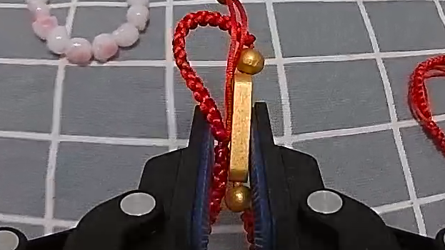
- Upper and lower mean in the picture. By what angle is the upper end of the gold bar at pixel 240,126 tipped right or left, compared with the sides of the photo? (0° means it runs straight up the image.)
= right by 3°
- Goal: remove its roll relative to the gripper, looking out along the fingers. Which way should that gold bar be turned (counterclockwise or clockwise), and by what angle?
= turn it counterclockwise by 4°
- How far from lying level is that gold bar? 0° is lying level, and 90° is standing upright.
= 17°
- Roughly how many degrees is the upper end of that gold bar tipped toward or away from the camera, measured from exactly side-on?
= away by 9°
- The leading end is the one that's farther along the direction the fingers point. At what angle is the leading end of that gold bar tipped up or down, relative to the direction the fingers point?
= up by 52°
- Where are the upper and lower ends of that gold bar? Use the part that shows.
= 242,70 and 237,182
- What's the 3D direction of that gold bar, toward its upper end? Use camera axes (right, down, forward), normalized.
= [0.05, -0.99, 0.15]
